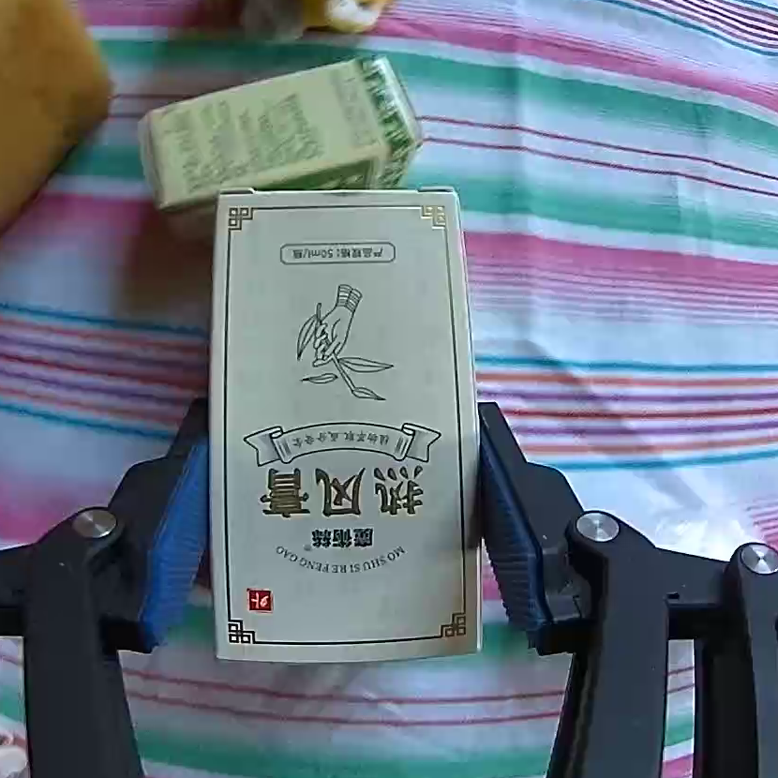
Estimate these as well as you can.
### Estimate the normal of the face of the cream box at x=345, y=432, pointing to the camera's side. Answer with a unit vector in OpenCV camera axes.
[0.08, -0.08, -0.99]

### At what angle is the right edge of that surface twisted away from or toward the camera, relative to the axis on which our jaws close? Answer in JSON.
{"direction": "none", "degrees": 0}

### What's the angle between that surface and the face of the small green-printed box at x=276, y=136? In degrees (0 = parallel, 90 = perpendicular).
4 deg

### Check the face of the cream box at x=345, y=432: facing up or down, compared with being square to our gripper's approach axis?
up

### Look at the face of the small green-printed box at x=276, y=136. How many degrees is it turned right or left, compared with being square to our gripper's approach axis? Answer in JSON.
{"direction": "right", "degrees": 4}

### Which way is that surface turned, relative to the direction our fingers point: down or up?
up

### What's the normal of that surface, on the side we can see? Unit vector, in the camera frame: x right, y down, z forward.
[0.14, -0.03, -0.99]

